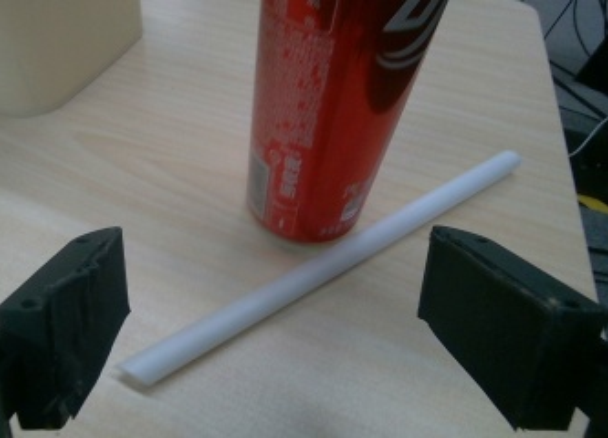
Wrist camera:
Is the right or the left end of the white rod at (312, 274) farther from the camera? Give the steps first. Ends: right (518, 156); left (124, 380)
Axis, left to right (right, down, forward): (0.78, -0.40, 0.48)
Result: The right end
